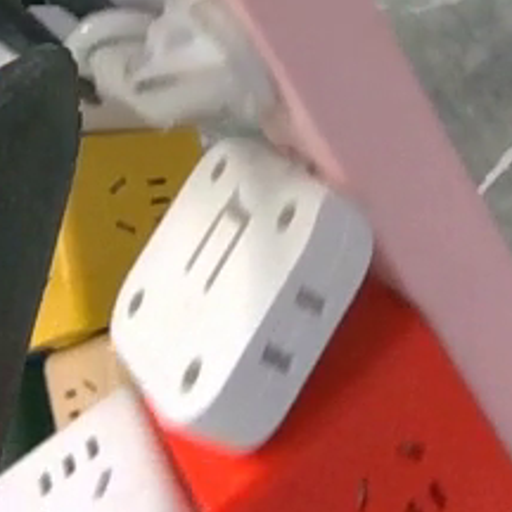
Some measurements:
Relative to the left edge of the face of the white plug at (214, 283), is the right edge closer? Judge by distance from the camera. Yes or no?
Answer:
Yes
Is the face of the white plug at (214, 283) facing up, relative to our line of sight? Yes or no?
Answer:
Yes
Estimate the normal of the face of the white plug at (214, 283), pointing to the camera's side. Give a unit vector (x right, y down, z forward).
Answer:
x=-0.77, y=-0.38, z=-0.51
